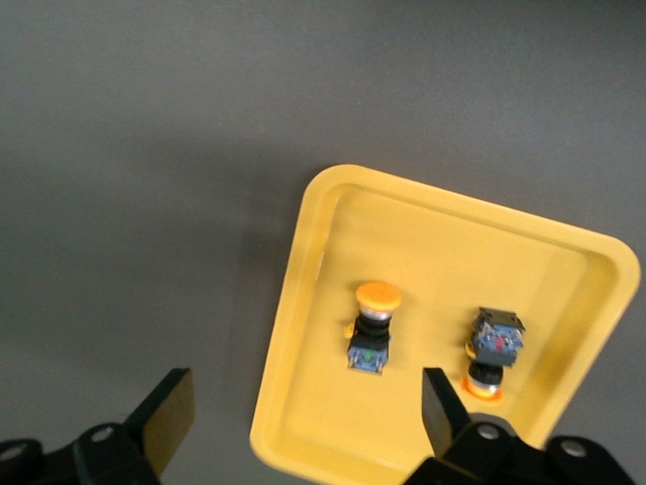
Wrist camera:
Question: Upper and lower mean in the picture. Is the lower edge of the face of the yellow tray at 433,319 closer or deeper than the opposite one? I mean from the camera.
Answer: deeper

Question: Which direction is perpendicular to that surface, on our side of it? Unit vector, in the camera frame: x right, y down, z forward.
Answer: [-0.16, 0.33, -0.93]

